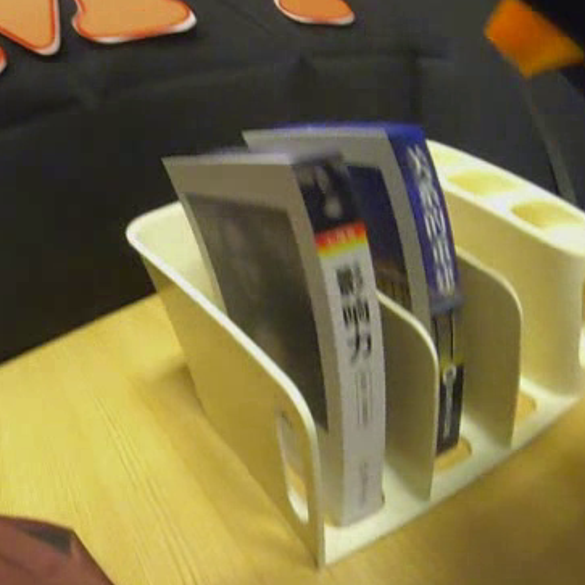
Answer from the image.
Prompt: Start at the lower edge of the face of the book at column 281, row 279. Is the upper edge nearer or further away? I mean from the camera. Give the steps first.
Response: Normal (right, down, forward): [-0.85, 0.31, -0.43]
Result: nearer

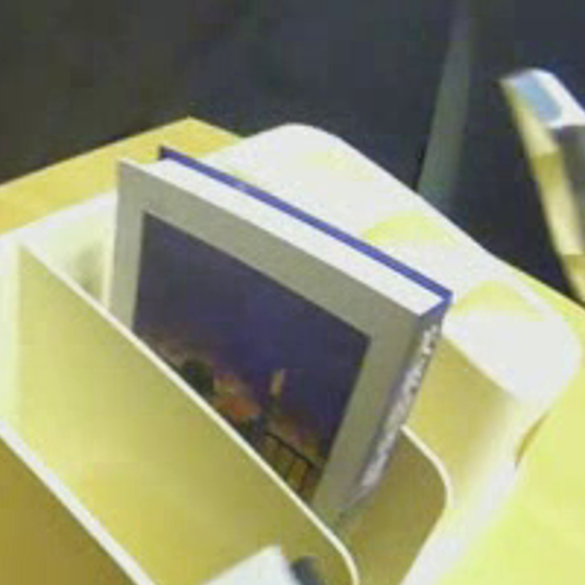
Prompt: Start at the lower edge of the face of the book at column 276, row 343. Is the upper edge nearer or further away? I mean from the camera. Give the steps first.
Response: Normal (right, down, forward): [-0.56, 0.30, -0.77]
Result: nearer

